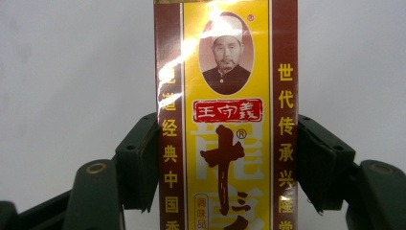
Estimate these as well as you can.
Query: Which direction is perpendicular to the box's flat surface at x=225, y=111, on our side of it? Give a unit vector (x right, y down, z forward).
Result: [-0.05, 0.05, -1.00]
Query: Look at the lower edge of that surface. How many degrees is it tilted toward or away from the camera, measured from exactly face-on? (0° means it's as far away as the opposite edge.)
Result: Away by 2°.
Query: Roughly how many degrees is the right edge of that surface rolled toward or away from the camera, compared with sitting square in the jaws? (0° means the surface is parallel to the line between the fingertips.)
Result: Toward by 3°.
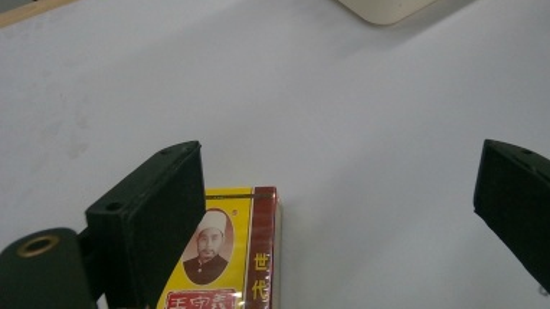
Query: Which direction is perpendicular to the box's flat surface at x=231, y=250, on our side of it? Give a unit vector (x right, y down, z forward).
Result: [-0.12, -0.52, -0.85]
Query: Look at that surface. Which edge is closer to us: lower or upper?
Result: Lower.
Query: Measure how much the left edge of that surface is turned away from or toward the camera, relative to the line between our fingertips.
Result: Away by 2°.
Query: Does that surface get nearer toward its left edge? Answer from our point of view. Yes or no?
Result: No.
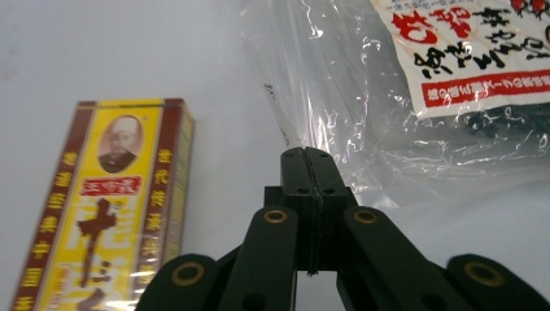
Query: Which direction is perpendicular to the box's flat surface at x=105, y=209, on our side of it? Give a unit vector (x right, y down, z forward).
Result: [-0.01, -0.41, -0.91]
